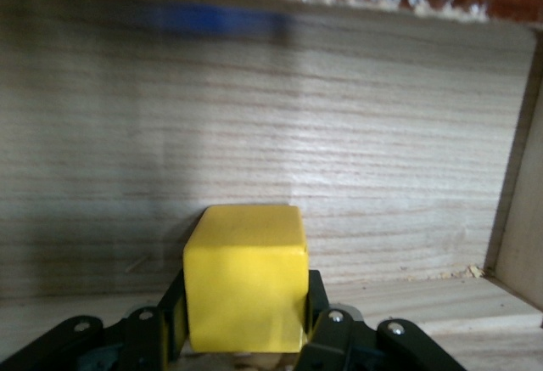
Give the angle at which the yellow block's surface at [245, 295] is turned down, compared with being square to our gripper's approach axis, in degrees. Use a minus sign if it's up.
4
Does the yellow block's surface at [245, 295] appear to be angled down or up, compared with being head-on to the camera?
down
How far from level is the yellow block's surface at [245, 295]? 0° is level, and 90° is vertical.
9 degrees
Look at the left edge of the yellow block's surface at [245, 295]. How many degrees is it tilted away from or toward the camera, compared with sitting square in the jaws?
toward the camera by 1 degree
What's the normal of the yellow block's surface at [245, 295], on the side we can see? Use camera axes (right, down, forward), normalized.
[0.02, 0.24, -0.97]
